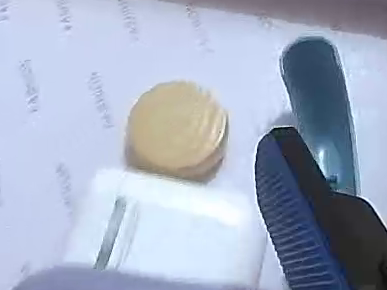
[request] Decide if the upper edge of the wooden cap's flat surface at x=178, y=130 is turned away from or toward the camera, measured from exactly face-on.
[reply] Away.
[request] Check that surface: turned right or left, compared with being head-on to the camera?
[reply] Left.
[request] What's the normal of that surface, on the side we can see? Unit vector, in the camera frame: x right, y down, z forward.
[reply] [-0.12, -0.46, -0.88]
